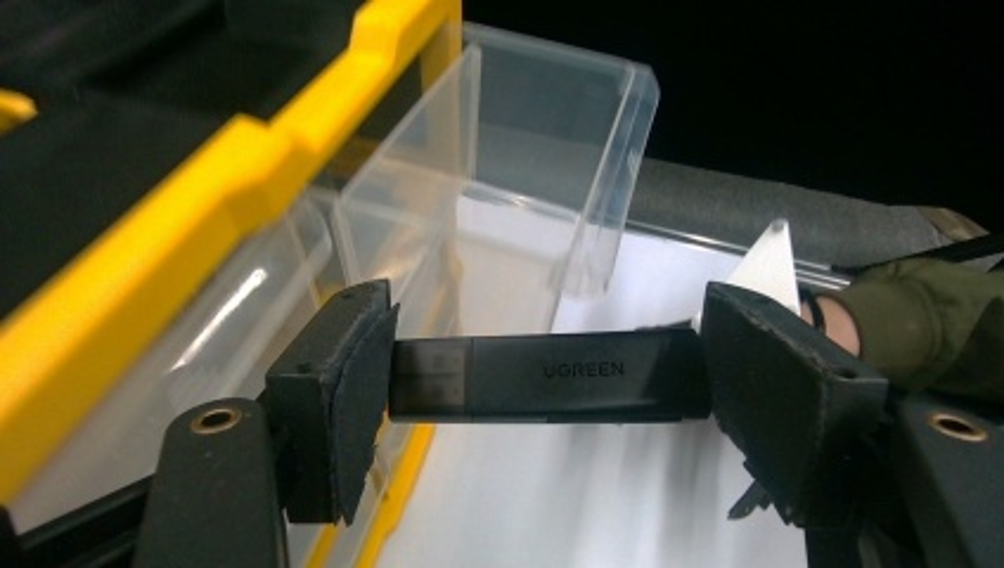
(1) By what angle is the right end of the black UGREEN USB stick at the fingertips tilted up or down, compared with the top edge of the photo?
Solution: 2 degrees up
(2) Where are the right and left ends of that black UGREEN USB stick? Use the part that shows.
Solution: [707, 373] and [389, 382]
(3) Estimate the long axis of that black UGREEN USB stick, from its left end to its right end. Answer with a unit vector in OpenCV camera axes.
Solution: x=1.00, y=-0.04, z=-0.06
